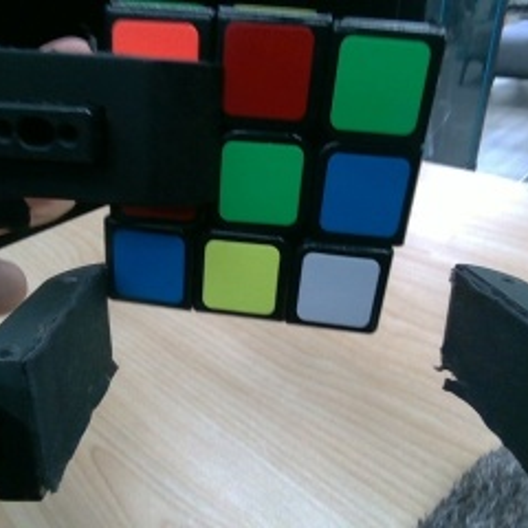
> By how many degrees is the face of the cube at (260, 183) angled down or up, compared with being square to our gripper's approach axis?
Down by 8 degrees.
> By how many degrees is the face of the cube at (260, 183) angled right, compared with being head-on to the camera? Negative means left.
-1
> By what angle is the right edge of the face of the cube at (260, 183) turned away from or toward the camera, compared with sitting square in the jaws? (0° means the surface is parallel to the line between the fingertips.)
Toward by 3 degrees.
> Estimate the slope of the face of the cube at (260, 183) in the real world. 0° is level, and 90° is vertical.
84 degrees.
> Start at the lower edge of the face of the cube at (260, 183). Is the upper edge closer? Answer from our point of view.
Yep.
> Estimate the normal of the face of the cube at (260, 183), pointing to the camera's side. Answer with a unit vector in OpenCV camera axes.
[-0.01, 0.44, -0.90]
